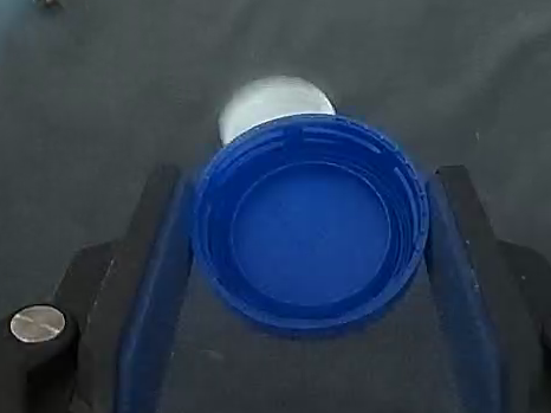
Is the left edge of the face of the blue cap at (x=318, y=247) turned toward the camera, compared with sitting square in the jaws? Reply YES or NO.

NO

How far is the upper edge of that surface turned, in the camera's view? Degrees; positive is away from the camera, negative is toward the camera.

26

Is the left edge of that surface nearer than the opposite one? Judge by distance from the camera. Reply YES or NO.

NO

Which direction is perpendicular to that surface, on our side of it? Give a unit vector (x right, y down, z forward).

x=-0.28, y=-0.47, z=-0.84

